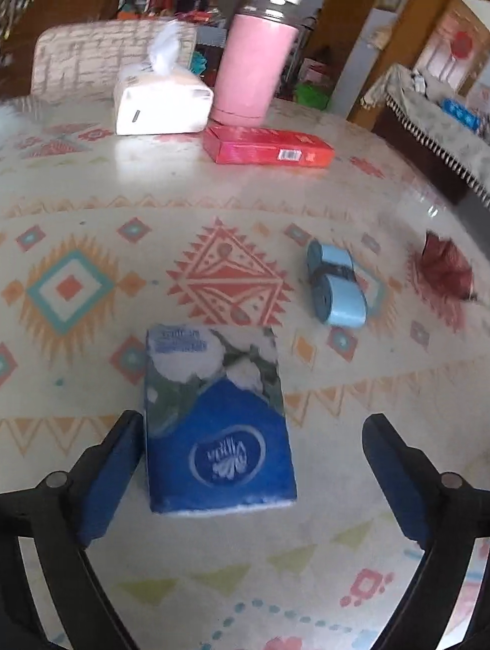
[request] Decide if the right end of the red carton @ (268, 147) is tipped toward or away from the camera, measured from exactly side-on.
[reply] Away from the camera
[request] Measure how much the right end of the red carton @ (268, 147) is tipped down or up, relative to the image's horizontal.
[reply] Down by 6°
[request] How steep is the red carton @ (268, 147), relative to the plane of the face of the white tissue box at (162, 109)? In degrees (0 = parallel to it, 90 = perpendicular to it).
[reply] 3°
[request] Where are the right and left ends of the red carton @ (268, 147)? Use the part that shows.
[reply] (334, 156) and (202, 143)
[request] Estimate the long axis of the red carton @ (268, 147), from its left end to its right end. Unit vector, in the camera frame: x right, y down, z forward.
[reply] [0.89, -0.20, 0.42]
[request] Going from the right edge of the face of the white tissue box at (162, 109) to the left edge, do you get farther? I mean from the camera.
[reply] No
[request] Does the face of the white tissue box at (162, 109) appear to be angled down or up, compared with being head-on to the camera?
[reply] Down
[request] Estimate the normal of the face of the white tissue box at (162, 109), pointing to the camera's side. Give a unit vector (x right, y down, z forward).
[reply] [0.35, 0.82, -0.46]
